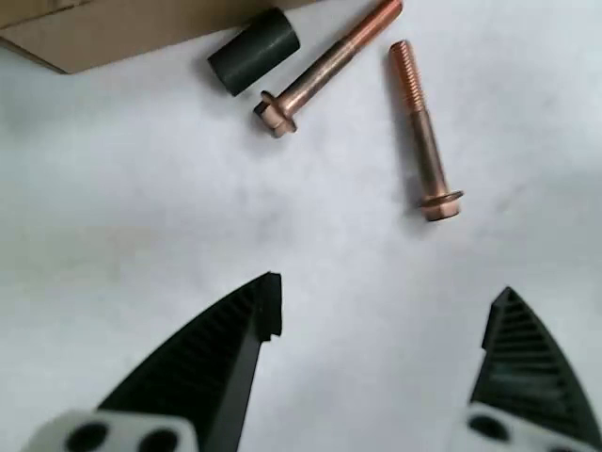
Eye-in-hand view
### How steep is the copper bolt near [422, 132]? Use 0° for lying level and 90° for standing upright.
3°

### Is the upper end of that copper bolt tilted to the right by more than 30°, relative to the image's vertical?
No

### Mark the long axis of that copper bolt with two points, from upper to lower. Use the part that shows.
[400, 41] and [443, 218]

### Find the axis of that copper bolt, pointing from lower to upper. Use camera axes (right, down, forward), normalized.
[-0.24, -0.97, -0.01]

